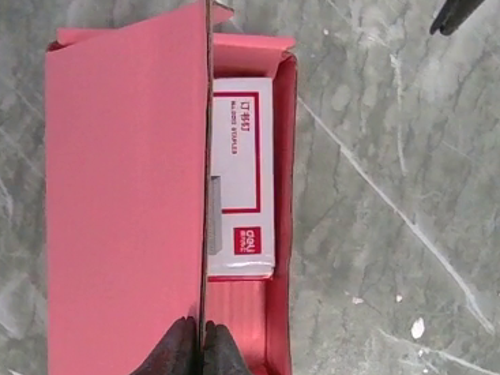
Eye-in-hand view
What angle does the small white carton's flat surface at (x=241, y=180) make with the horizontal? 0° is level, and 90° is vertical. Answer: 5 degrees
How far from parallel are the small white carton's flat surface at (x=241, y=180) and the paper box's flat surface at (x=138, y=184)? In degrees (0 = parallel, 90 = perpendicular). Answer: 45 degrees
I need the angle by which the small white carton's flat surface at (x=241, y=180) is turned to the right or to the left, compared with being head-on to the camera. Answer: Right by 7 degrees
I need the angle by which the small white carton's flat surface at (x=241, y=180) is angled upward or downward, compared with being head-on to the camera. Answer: Down by 3 degrees
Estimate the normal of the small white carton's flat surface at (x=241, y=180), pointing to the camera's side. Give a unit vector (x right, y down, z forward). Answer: [0.14, 0.06, -0.99]
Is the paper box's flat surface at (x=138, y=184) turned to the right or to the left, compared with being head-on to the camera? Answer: Left
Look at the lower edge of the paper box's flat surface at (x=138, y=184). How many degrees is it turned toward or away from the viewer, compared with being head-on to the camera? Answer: Toward by 3 degrees
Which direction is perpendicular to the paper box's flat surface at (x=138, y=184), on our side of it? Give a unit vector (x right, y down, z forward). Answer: [-0.60, -0.05, -0.80]
